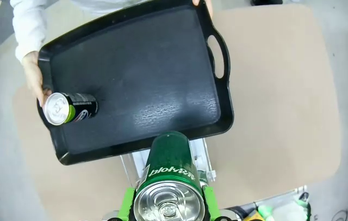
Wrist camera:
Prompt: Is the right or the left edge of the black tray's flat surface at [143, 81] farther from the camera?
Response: left

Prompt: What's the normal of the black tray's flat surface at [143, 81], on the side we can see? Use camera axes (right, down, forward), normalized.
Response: x=-0.09, y=0.06, z=-0.99

